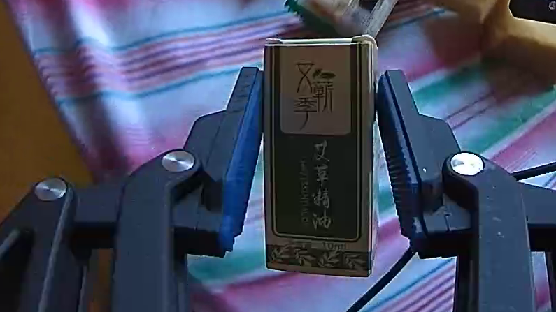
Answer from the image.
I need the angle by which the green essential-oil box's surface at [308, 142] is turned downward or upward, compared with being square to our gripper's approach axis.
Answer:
Upward by 34°
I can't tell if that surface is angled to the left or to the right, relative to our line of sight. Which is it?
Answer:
To the left
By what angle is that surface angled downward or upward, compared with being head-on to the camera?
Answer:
Downward by 5°
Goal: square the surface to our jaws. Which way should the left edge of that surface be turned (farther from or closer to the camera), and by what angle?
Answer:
Turn it closer to the camera by 12°
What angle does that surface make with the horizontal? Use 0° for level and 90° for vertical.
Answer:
35°
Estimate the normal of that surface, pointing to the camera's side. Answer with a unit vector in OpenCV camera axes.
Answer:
x=-0.28, y=0.11, z=-0.95
